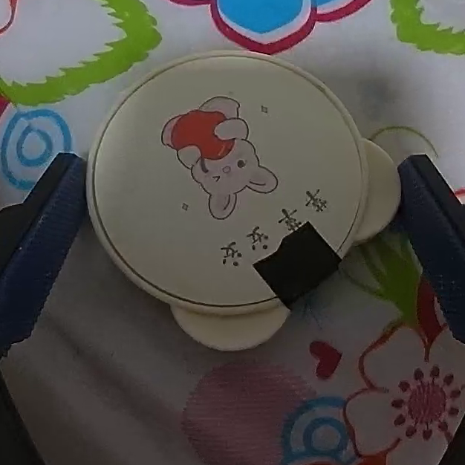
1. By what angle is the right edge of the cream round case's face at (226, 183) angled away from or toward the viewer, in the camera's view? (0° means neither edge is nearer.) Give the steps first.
Normal (right, down, forward): (-0.04, -0.21, -0.98)
Result: Toward by 3 degrees.
